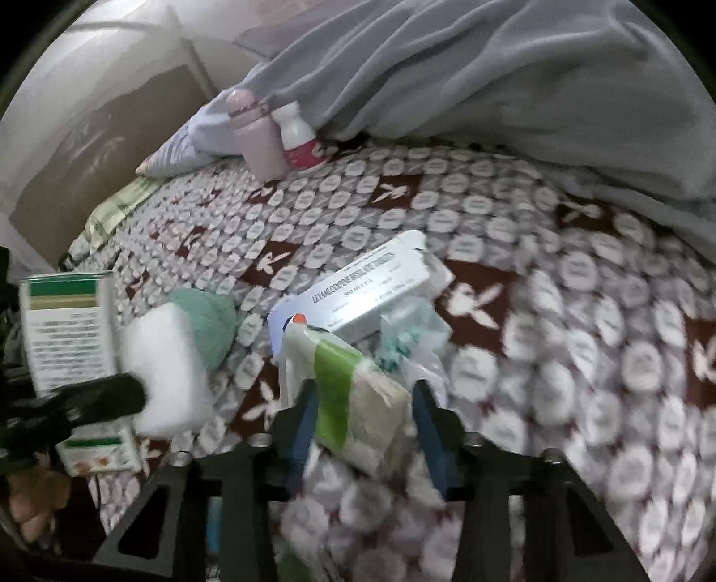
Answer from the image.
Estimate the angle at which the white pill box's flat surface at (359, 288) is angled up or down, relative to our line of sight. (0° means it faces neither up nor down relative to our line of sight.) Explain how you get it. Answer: Normal (right, down, forward): x=-0.35, y=-0.59, z=-0.73
Result: up by 40°
